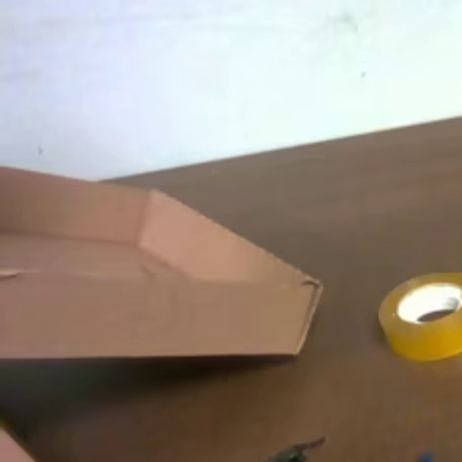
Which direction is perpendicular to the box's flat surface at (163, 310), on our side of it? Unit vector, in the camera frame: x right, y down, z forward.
[0.43, 0.25, -0.87]
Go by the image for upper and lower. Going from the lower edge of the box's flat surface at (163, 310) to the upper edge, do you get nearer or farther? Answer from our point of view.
nearer
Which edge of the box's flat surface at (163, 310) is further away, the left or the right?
right
